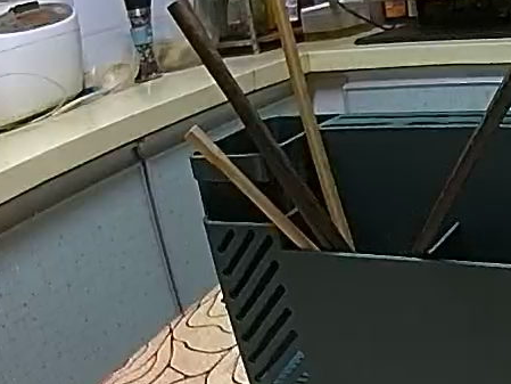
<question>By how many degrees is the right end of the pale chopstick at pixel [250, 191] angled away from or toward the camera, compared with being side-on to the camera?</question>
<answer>3 deg away</answer>
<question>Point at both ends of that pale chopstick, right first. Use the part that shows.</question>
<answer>[314, 252] and [188, 129]</answer>
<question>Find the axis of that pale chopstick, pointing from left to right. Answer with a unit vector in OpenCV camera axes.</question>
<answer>(0.73, 0.68, 0.06)</answer>
